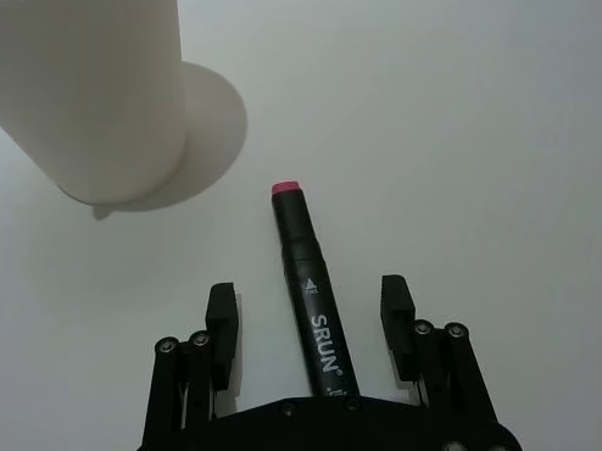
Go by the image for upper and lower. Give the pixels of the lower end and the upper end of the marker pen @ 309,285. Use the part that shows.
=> 337,400 and 284,181
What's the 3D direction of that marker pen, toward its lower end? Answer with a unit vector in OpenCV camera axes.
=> x=0.22, y=0.86, z=-0.45
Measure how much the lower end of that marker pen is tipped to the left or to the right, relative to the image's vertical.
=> to the right by 14°
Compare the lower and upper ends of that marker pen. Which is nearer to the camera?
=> the lower end
